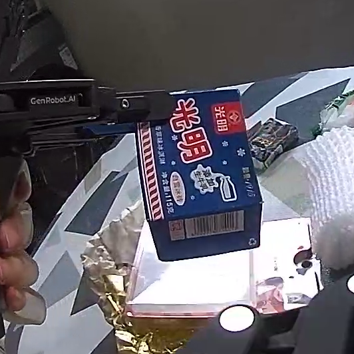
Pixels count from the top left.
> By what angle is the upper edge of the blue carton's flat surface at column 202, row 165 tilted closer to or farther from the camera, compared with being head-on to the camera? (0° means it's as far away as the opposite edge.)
19 degrees farther.
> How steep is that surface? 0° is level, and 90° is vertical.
53 degrees.
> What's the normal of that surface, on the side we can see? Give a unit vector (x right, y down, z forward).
[0.00, -0.30, -0.95]
